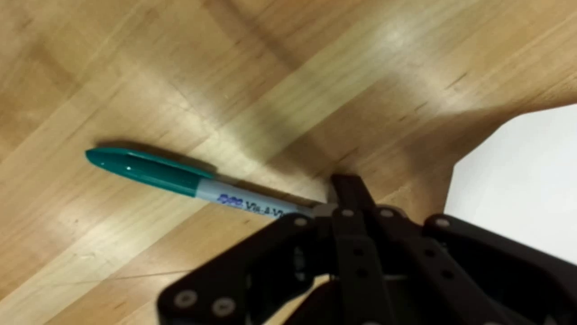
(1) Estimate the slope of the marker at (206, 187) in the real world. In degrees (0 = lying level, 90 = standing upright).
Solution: 6°
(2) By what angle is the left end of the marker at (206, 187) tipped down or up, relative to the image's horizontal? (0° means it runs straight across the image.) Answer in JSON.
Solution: {"direction": "up", "degrees": 17}
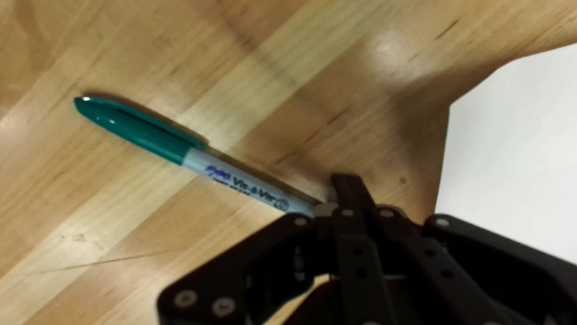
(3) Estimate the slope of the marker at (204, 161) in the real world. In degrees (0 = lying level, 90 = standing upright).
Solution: 1°
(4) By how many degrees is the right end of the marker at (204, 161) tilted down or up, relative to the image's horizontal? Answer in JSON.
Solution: {"direction": "down", "degrees": 27}
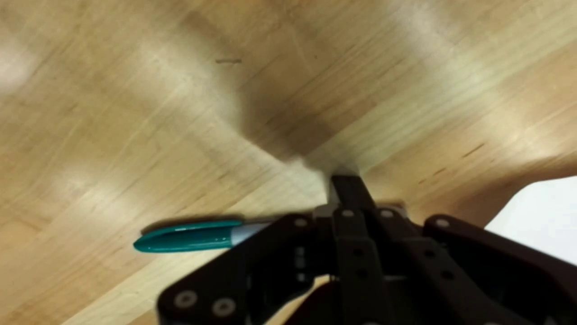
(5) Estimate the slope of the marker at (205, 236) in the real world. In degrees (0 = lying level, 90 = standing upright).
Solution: 1°
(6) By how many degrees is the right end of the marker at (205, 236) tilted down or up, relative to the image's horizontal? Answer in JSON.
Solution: {"direction": "up", "degrees": 6}
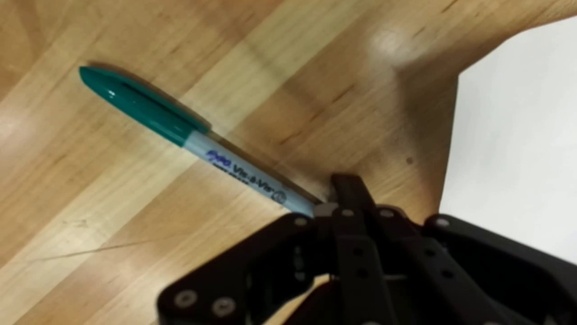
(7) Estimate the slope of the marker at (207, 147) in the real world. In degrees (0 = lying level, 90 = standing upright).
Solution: 4°
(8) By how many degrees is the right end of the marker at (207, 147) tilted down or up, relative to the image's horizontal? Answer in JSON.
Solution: {"direction": "down", "degrees": 33}
